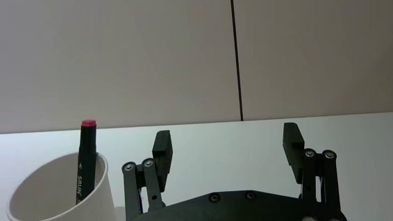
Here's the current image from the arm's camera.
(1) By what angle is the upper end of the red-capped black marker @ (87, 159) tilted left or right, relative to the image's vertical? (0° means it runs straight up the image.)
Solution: 3° right.
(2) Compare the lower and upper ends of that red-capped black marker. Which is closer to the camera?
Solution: Upper.
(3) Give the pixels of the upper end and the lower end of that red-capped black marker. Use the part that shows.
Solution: (89, 120) and (85, 202)
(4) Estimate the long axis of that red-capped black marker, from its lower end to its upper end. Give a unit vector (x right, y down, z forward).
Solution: x=0.00, y=-1.00, z=-0.10
